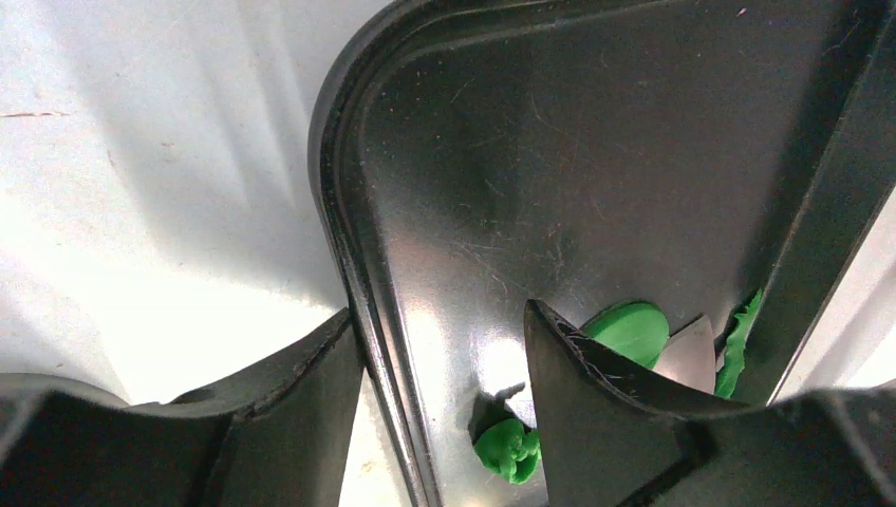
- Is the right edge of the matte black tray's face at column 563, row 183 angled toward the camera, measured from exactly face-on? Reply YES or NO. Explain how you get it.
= Normal (right, down, forward): x=0.40, y=0.51, z=-0.76
Result: NO
